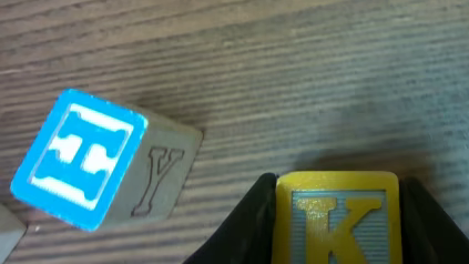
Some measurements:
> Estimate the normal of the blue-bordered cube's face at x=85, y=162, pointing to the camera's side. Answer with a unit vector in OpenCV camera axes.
[-0.40, -0.14, -0.91]
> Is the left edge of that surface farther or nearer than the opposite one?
Farther.
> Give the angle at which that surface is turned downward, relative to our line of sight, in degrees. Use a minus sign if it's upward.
-8
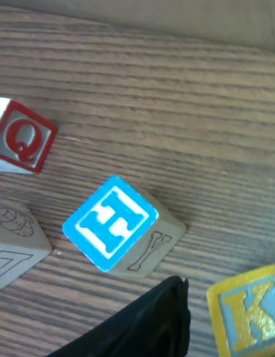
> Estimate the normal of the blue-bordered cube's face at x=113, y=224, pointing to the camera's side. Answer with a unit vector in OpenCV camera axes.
[-0.47, -0.35, -0.81]
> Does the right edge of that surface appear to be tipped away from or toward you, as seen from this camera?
Toward me.
